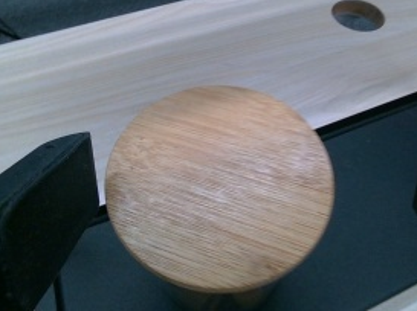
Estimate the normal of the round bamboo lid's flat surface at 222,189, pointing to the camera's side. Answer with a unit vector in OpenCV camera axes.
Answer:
[-0.01, -0.51, -0.86]
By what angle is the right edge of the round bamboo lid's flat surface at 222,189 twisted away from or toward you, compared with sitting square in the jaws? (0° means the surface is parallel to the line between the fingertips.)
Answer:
Away by 2°
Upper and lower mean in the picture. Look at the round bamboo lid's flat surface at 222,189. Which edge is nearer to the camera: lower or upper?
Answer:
Lower
